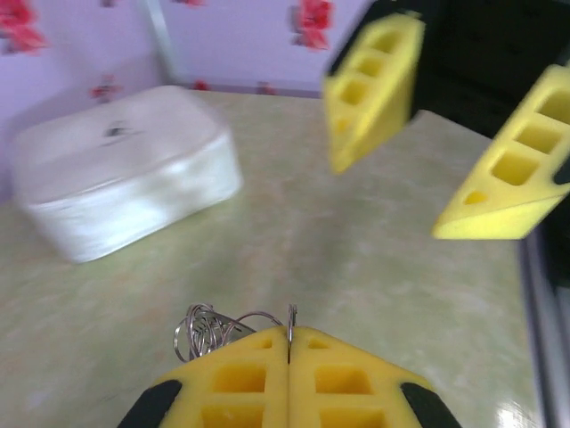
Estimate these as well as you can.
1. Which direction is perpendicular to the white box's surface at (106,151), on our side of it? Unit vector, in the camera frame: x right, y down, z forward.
(-0.06, -0.72, -0.69)
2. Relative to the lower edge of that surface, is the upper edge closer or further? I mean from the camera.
further
